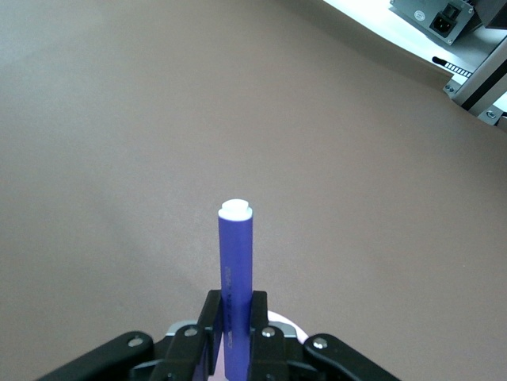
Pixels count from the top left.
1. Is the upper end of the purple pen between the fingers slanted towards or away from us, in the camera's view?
Towards us.
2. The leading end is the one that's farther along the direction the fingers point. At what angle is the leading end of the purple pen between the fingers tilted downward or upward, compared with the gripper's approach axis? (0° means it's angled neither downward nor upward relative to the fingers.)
Downward by 75°.
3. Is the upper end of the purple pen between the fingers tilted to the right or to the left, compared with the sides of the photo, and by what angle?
To the left by 1°.
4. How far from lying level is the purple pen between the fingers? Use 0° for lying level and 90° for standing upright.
47°.
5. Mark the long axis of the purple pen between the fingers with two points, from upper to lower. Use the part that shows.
(234, 199) and (237, 380)
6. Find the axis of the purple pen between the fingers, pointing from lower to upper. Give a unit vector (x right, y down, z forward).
[0.01, -0.94, -0.33]
